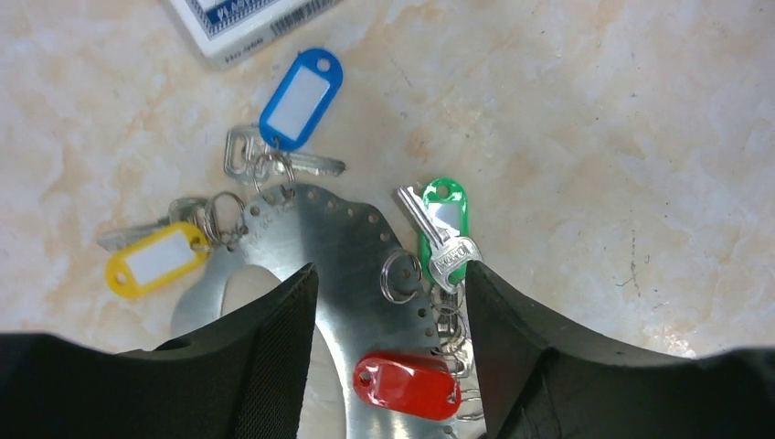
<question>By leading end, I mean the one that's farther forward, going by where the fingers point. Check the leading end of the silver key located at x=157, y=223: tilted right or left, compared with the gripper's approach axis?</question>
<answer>Right</answer>
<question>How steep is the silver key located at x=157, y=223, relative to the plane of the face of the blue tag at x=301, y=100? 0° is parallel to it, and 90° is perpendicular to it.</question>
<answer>6°</answer>
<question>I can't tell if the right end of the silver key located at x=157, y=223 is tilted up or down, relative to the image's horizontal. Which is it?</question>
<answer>Up</answer>
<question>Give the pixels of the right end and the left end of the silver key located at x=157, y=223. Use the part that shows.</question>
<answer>x=207, y=199 and x=101, y=249</answer>
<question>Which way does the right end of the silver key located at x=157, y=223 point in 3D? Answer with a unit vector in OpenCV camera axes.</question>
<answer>(0.90, -0.43, 0.01)</answer>
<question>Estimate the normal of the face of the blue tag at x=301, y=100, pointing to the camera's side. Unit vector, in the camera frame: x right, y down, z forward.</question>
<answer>(0.16, 0.07, -0.99)</answer>
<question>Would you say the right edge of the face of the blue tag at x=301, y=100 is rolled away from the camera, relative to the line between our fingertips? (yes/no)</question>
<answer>Yes</answer>
